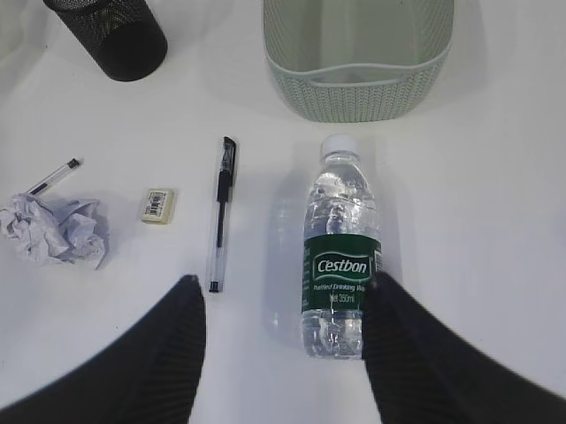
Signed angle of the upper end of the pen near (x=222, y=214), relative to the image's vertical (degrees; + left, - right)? -5
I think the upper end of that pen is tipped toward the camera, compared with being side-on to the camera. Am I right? No.
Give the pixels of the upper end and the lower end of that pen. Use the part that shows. (x=229, y=137) and (x=215, y=292)
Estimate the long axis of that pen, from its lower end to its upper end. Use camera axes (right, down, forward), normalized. (0.04, -0.96, 0.27)
